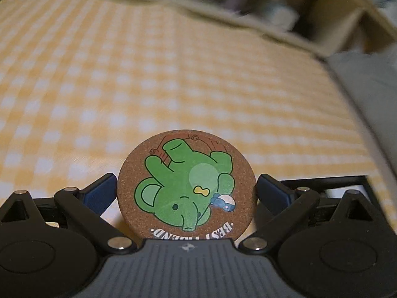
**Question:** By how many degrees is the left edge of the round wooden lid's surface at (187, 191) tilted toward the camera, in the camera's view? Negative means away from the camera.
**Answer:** 7

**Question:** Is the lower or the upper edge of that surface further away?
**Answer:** The upper edge

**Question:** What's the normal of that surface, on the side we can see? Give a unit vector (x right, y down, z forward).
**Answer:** (0.16, -0.40, -0.90)

